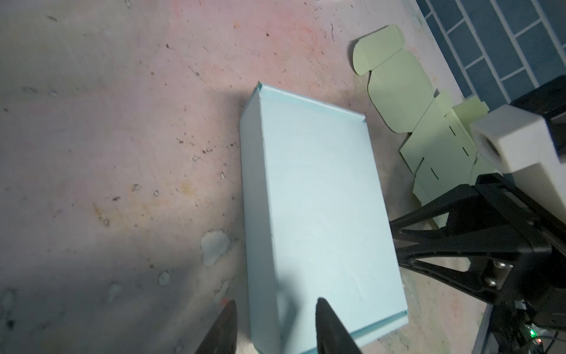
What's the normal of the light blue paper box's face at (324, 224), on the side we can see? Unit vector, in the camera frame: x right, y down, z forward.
(0.49, -0.33, -0.81)
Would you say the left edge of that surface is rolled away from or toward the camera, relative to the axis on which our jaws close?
toward the camera
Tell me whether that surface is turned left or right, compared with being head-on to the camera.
right
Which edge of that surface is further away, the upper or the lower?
the upper edge
